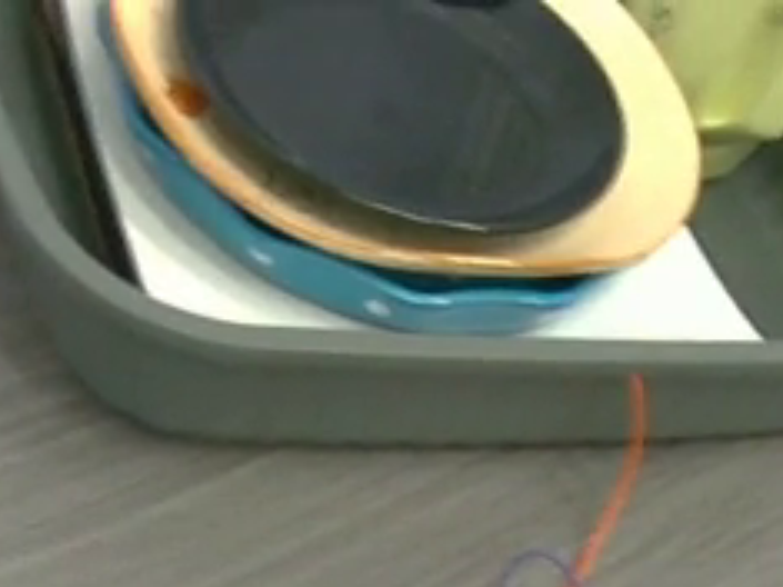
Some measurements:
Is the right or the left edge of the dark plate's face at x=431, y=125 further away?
Right
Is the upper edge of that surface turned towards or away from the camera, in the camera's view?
Away
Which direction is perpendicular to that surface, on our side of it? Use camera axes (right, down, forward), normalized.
[0.26, -0.72, -0.64]
